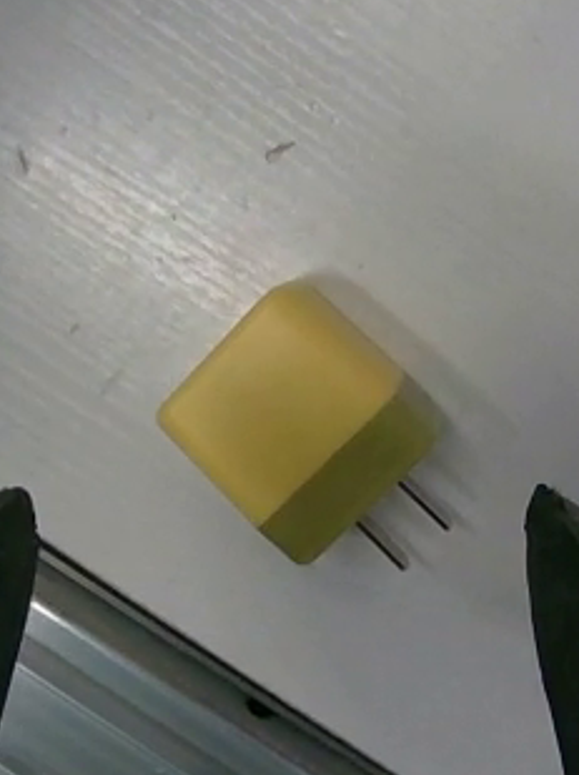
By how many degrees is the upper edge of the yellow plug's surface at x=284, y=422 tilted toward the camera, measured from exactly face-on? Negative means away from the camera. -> 12
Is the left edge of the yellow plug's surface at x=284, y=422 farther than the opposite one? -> Yes.
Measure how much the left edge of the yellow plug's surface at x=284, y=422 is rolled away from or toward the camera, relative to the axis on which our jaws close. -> 11° away.
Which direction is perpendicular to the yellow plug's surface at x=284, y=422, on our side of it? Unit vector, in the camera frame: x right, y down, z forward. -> x=-0.22, y=0.17, z=-0.96
